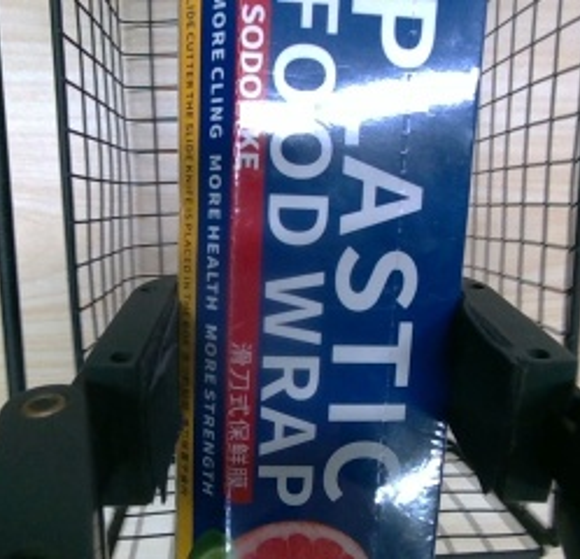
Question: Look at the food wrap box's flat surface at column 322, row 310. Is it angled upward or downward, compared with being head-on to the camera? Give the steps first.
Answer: Normal (right, down, forward): [0.06, 0.10, -0.99]
Result: Down.

